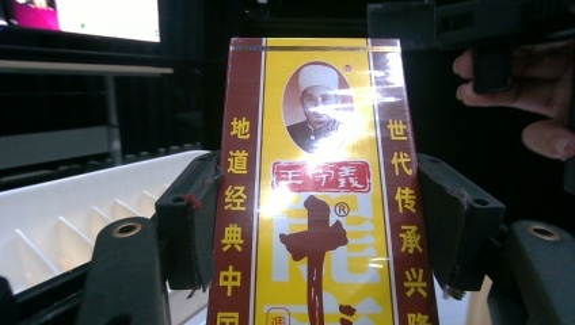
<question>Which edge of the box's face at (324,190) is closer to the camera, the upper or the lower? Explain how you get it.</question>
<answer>Normal (right, down, forward): [-0.03, -0.34, -0.94]
Result: lower</answer>
